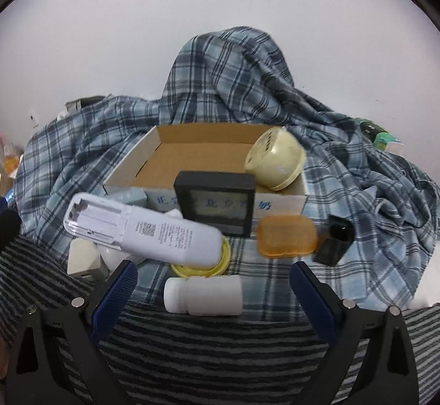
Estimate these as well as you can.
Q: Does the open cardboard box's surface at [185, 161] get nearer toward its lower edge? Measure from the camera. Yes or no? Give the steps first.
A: Normal (right, down, forward): (-0.04, -0.69, -0.72)
Result: yes
